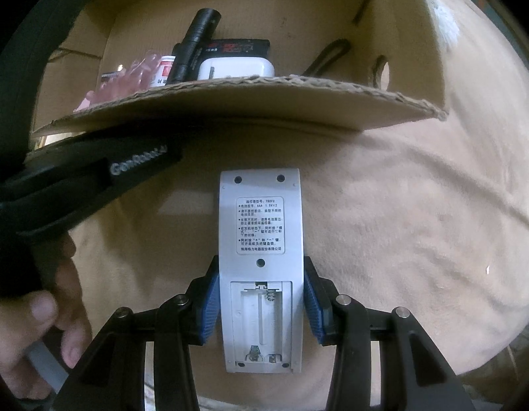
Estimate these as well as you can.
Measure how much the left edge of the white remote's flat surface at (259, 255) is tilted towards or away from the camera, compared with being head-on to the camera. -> Away from the camera by 5°
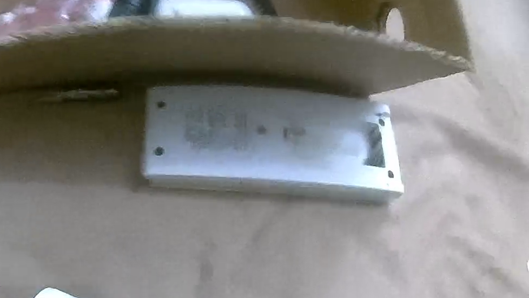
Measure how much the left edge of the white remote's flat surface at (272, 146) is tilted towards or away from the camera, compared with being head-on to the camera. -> Towards the camera by 14°
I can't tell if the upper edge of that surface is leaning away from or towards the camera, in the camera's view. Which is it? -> Away from the camera
